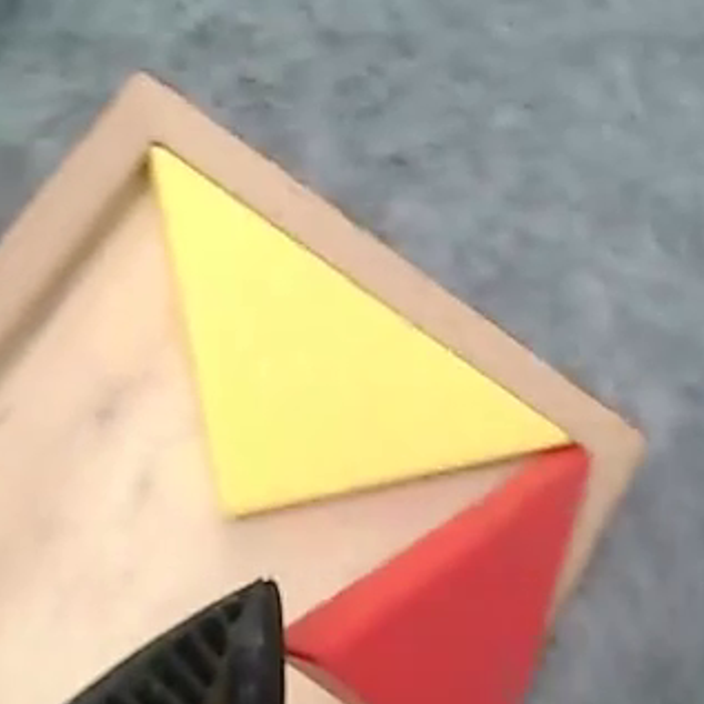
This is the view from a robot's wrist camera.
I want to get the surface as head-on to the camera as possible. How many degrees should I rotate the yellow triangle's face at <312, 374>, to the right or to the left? Turn it left by 12°.
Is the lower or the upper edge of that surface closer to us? Lower.
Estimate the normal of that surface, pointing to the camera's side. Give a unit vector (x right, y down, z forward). x=0.24, y=-0.23, z=-0.94
